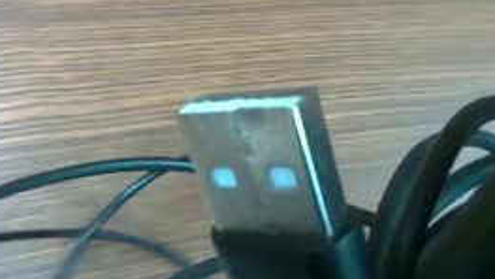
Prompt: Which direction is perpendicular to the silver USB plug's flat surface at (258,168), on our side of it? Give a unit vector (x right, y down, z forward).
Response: (-0.50, 0.37, -0.79)

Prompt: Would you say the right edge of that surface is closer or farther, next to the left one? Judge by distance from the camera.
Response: closer

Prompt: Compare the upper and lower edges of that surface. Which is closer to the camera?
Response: the upper edge

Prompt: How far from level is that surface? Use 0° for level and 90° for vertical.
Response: 55°

